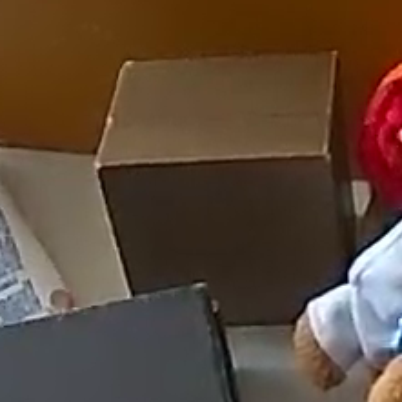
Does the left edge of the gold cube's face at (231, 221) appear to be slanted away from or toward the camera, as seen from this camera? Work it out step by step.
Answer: Normal (right, down, forward): (-0.18, 0.62, -0.76)
Result: Away.
